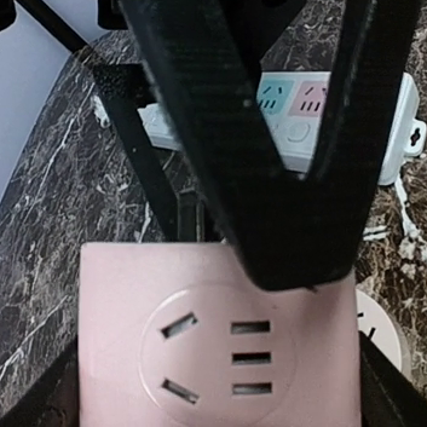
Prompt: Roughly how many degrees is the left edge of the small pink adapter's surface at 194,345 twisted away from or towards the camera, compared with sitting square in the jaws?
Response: 0°

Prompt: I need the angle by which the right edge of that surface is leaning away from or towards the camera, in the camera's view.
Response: Towards by 4°

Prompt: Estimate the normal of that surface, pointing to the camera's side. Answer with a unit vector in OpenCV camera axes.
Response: (-0.03, -0.23, -0.97)

